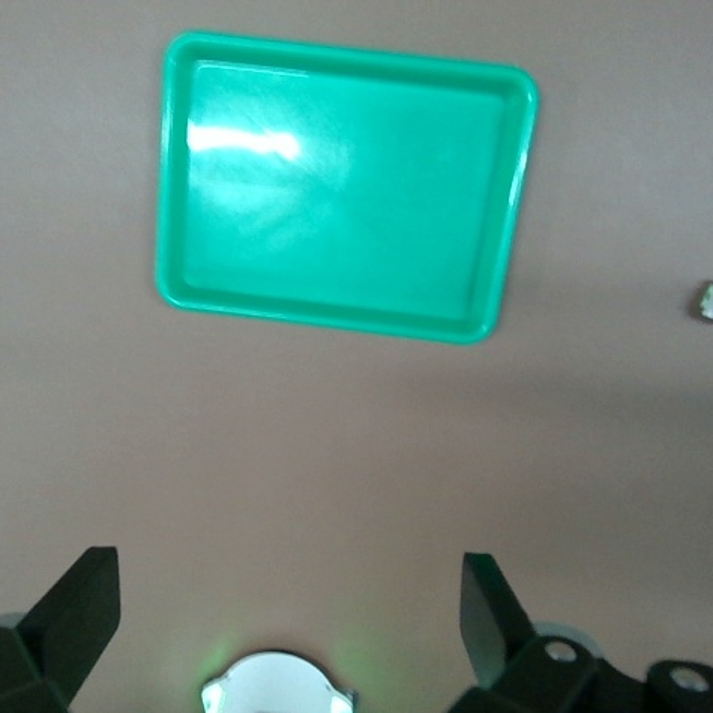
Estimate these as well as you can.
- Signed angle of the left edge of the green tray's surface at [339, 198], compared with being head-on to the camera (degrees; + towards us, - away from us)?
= -2
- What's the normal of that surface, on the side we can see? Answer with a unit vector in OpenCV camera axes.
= x=-0.01, y=0.26, z=-0.96
